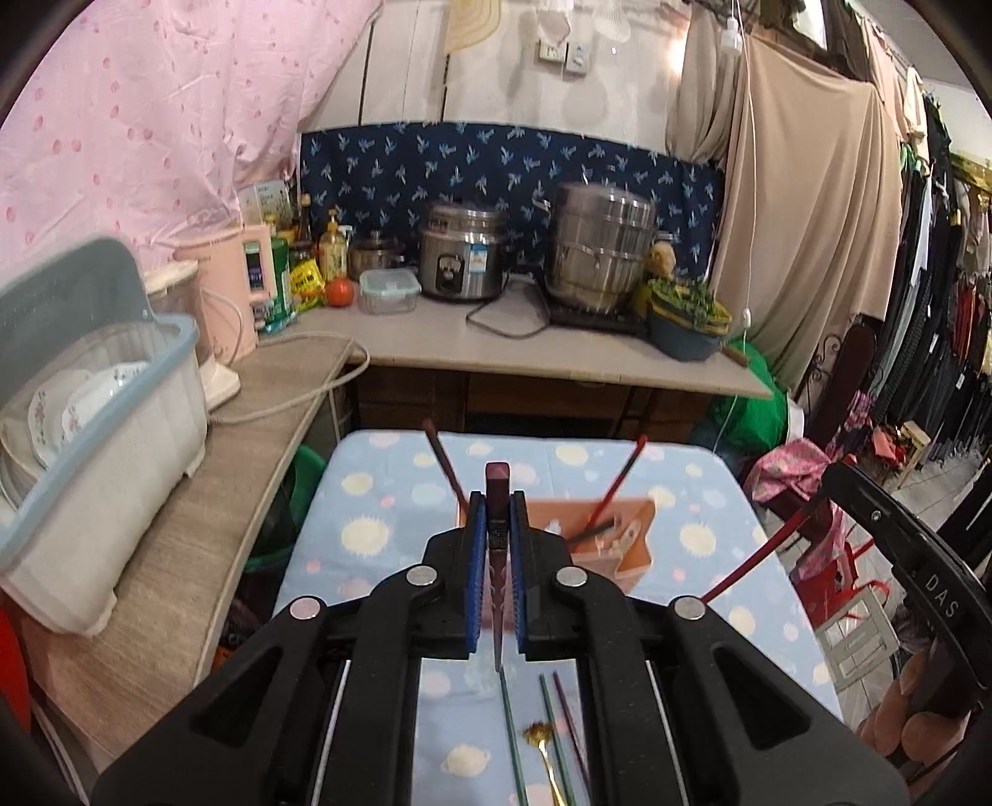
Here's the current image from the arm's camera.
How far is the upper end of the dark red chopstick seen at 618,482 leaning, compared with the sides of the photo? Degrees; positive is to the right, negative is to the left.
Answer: 33
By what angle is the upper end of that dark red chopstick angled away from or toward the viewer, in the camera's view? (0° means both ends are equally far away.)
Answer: toward by 9°
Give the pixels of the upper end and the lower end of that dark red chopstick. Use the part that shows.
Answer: 646,436 and 587,528
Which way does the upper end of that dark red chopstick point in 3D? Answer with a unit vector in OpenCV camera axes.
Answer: (0.49, -0.86, -0.14)
